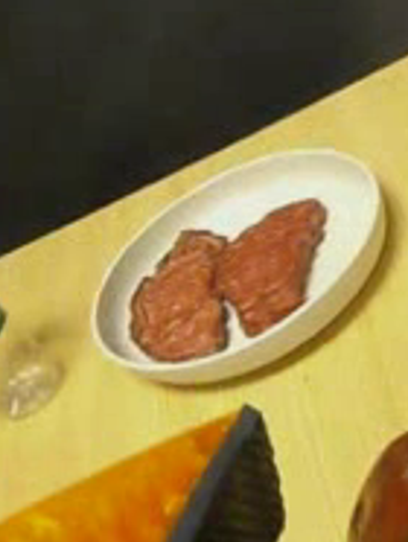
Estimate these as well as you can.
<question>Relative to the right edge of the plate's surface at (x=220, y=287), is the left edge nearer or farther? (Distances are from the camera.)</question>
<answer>farther</answer>
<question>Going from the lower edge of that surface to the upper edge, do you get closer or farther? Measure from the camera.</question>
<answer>farther</answer>
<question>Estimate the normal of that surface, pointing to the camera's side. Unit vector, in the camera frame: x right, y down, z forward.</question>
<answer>x=-0.54, y=-0.67, z=-0.51</answer>
